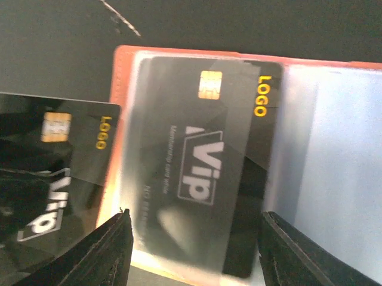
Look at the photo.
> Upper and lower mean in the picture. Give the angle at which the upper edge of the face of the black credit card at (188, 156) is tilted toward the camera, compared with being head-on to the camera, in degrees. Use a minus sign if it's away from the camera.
4
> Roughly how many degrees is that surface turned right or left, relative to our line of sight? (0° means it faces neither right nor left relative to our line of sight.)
15 degrees left
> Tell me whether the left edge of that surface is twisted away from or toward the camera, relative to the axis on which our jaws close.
away
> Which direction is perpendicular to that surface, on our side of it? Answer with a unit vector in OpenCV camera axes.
x=-0.25, y=0.01, z=-0.97
